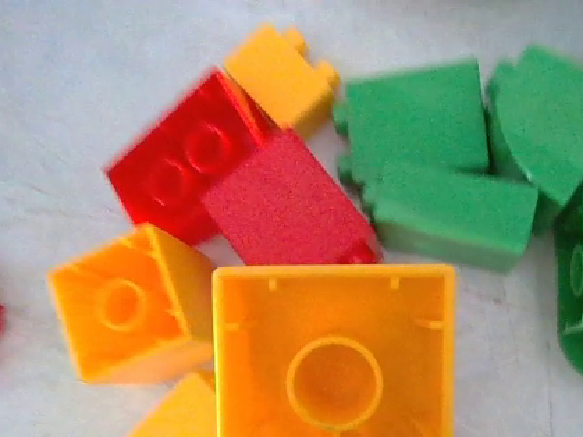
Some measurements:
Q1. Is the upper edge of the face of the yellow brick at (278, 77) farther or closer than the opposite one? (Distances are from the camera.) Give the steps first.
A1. Normal (right, down, forward): x=-0.25, y=-0.32, z=-0.91
Result: farther

